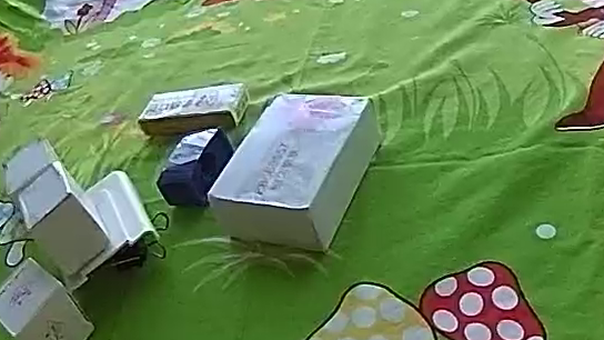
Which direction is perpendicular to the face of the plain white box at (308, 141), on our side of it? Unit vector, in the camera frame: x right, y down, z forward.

x=-0.30, y=-0.71, z=-0.64

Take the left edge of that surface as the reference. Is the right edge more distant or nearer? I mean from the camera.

Nearer

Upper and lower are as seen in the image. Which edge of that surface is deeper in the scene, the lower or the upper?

Upper

